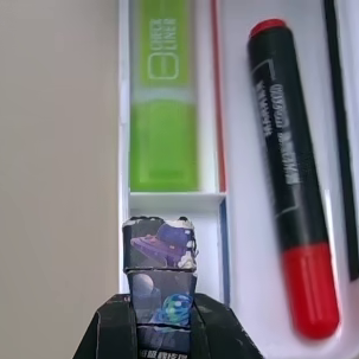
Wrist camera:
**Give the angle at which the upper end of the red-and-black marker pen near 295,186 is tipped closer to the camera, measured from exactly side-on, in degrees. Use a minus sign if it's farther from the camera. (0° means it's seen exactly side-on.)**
-20

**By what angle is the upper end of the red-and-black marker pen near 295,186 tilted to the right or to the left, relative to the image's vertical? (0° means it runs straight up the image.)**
9 deg left

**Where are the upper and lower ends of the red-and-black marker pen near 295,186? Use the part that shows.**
267,20 and 319,339

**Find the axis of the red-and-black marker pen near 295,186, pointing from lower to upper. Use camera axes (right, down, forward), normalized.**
x=-0.12, y=-0.92, z=0.36

